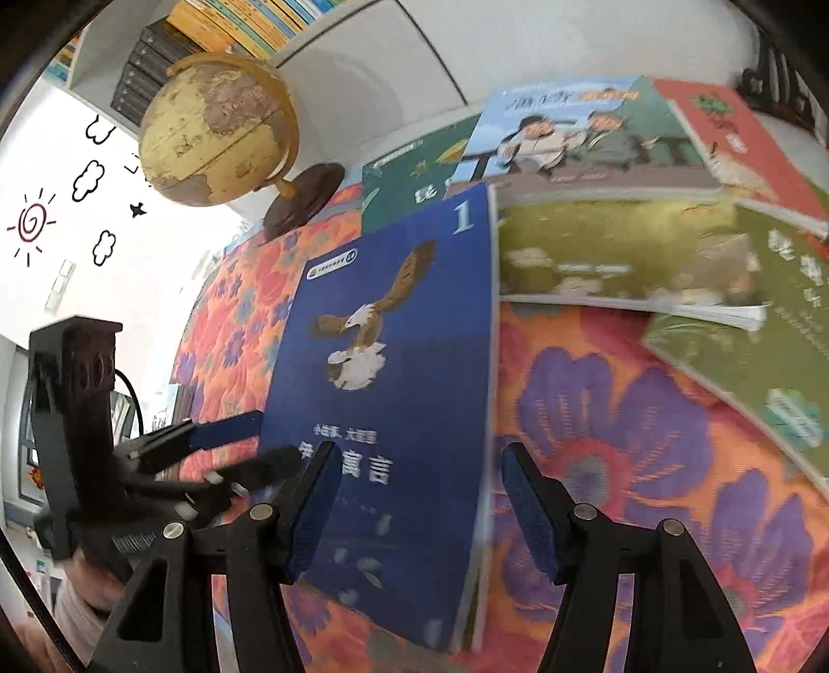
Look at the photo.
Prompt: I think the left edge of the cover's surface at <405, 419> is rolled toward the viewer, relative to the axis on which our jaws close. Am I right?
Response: no

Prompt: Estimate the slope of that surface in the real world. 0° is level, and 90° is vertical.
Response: 6 deg

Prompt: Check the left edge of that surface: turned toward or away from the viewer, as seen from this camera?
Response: away

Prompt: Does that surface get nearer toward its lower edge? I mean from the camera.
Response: yes

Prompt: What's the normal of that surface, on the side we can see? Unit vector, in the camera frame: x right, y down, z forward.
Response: x=-0.57, y=-0.35, z=-0.74

